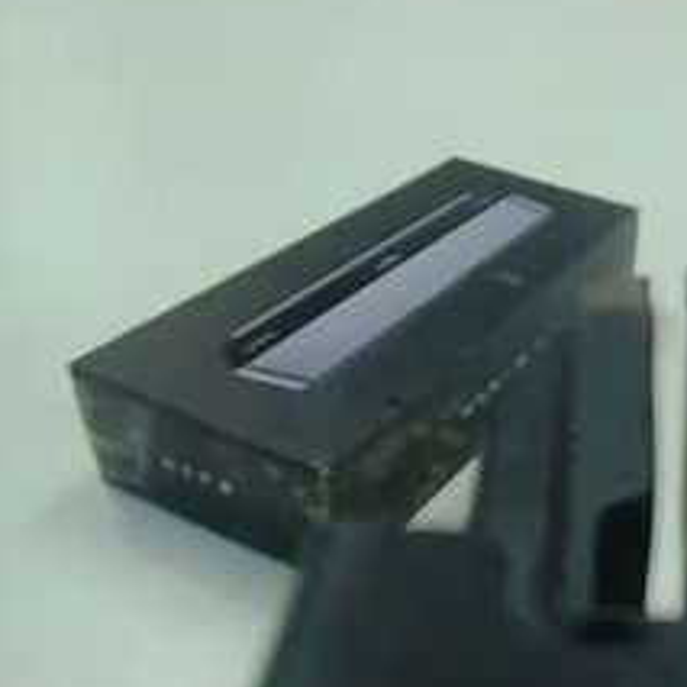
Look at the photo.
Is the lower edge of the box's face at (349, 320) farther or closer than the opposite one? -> closer
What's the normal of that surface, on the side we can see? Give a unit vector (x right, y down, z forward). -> [-0.07, -0.82, -0.56]
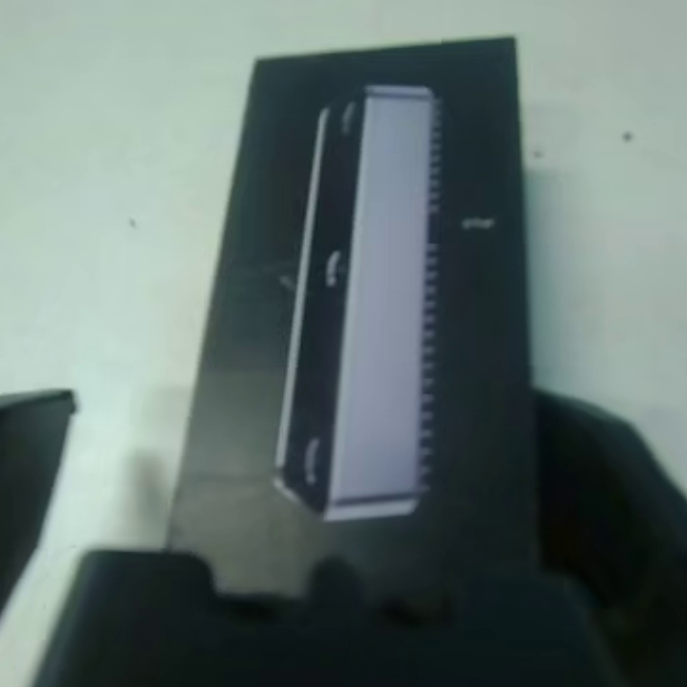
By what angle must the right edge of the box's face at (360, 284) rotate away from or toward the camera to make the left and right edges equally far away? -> turn it away from the camera by 2 degrees
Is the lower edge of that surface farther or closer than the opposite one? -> closer
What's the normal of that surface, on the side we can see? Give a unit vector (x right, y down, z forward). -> [-0.05, -0.51, -0.86]
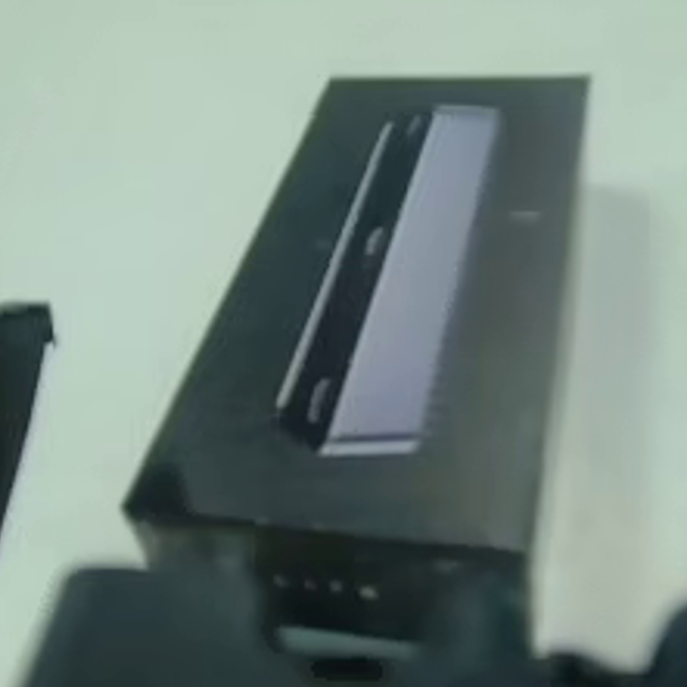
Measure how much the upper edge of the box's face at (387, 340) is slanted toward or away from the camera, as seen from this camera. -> away from the camera by 46 degrees
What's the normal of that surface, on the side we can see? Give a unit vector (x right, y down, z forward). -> [-0.13, -0.72, -0.68]
